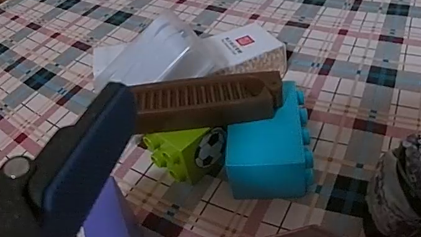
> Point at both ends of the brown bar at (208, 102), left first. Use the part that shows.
(132, 111) and (284, 90)
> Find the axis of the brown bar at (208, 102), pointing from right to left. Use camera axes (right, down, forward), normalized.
[-0.99, 0.16, 0.03]
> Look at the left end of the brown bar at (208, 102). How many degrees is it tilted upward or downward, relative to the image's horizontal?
8 degrees downward
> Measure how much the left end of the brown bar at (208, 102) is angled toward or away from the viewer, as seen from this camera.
2 degrees away from the viewer
